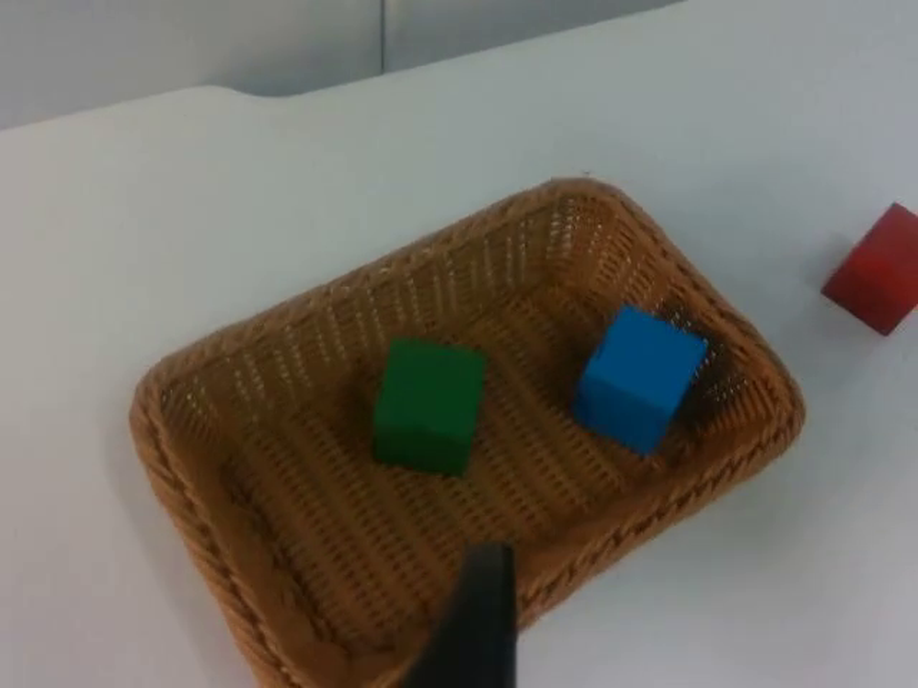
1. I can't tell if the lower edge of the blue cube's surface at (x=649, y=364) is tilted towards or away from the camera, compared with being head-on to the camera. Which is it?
towards the camera
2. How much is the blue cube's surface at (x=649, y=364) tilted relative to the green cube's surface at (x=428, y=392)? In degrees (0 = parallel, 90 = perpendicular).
2 deg
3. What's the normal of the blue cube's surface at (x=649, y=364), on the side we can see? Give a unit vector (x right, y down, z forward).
x=0.06, y=-0.53, z=-0.85
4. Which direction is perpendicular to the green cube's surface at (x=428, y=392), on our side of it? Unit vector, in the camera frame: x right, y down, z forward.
x=0.08, y=-0.52, z=-0.85
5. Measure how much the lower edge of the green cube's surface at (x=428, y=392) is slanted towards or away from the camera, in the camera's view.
28 deg towards the camera
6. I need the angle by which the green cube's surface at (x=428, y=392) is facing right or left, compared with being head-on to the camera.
3 deg right
